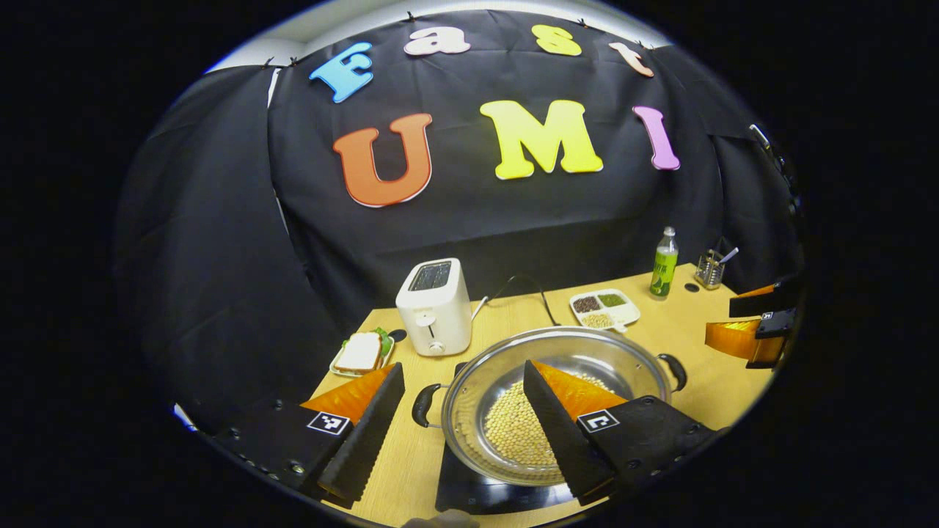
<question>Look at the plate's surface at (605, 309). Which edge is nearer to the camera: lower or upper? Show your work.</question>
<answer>Normal (right, down, forward): [-0.22, -0.89, -0.39]
Result: Lower.</answer>
